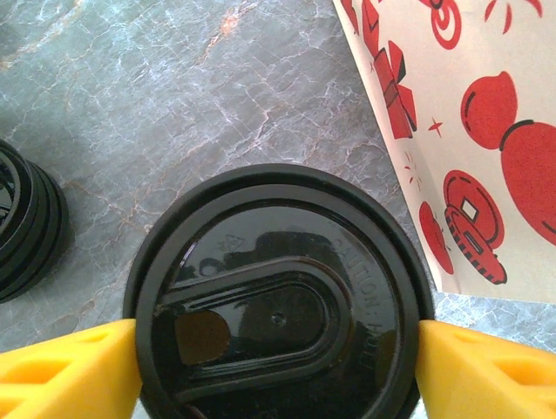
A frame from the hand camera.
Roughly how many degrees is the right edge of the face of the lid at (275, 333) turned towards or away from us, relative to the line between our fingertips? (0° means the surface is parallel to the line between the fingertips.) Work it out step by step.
Normal (right, down, forward): [0.02, -0.13, -0.99]
Line between the fingertips: [1.00, -0.02, -0.02]
Result: away from us by 2 degrees

